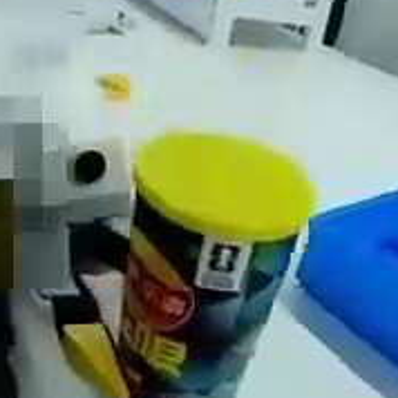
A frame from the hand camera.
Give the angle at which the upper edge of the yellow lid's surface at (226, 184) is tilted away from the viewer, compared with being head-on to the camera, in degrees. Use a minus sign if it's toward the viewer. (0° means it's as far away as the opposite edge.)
58
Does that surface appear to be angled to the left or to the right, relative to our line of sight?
To the right
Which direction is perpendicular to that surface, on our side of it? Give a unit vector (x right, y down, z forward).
(0.19, -0.81, -0.56)
